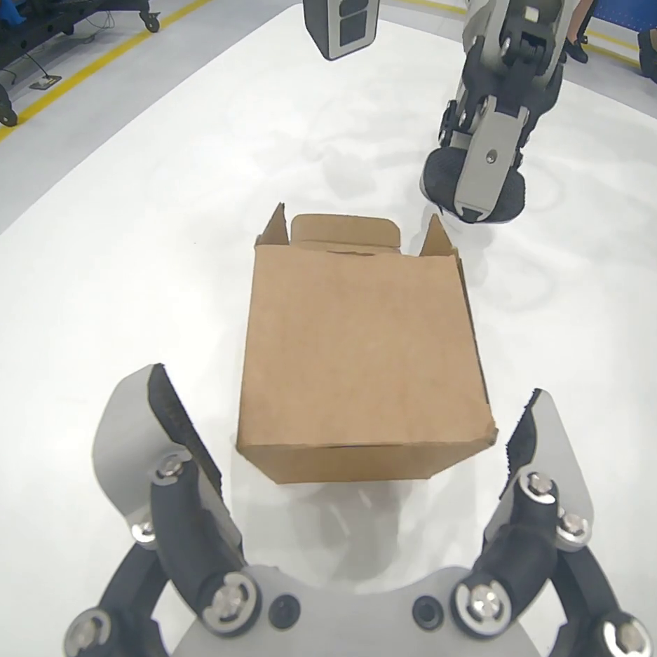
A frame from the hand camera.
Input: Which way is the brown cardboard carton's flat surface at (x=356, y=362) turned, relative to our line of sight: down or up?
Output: Up.
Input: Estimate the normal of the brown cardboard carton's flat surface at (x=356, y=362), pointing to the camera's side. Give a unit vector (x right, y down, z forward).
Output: [0.03, -0.56, -0.83]
